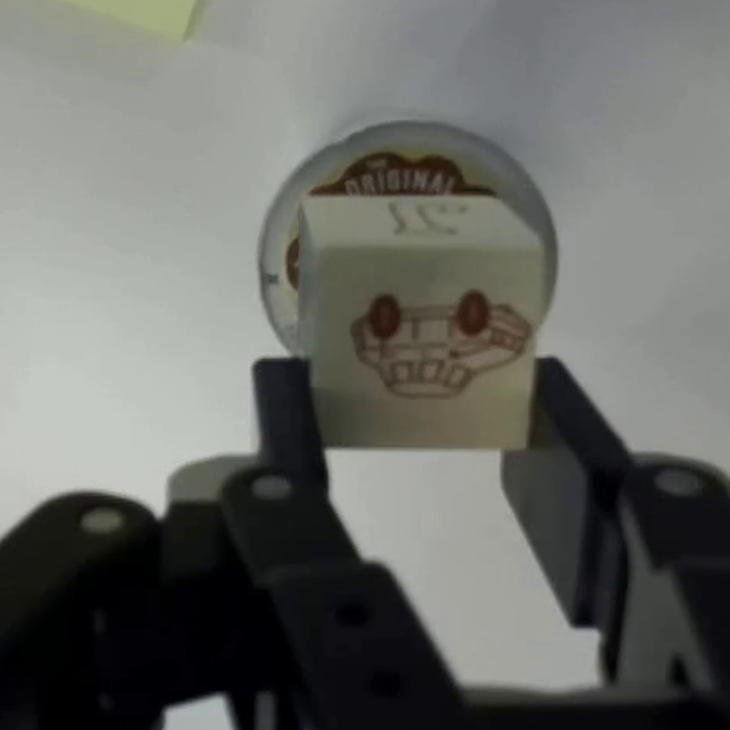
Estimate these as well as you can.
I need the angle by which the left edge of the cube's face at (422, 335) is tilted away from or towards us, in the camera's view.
8 degrees towards us

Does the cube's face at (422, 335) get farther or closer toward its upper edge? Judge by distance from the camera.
closer

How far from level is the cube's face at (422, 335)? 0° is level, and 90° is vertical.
8 degrees

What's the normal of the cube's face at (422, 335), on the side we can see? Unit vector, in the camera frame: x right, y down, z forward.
(0.09, 0.27, -0.96)

